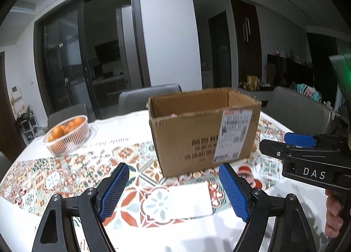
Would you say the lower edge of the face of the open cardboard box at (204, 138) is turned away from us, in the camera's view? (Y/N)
Y

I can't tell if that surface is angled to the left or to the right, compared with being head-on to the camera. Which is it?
To the right

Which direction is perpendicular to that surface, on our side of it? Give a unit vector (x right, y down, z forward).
(0.17, 0.47, -0.87)

